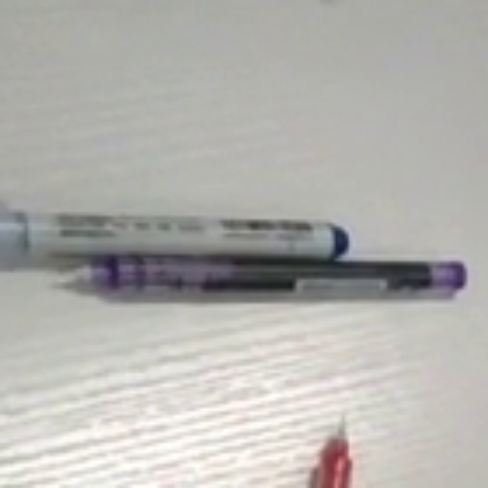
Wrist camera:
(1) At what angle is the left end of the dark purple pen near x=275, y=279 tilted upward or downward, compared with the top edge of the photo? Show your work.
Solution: Ends: left x=71, y=276; right x=465, y=282
Result: up by 1 degree
